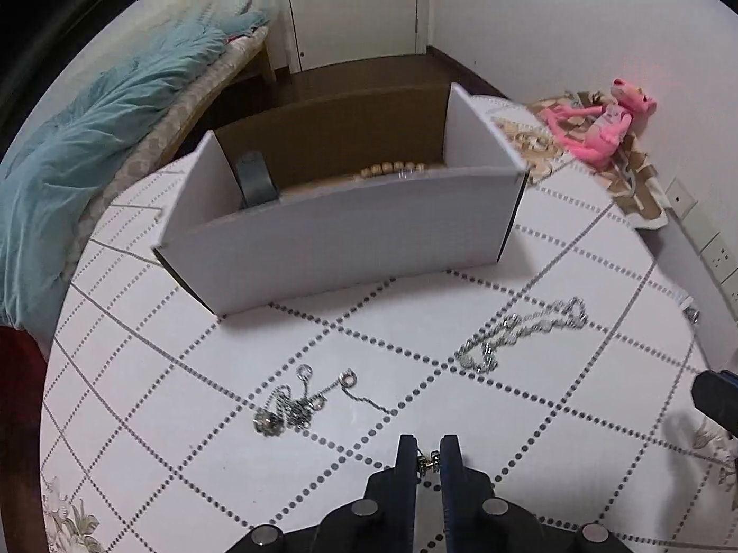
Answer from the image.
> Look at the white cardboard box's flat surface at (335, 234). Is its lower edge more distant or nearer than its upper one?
More distant.
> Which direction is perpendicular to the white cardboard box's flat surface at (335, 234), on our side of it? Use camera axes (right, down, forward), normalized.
[0.14, 0.80, -0.59]
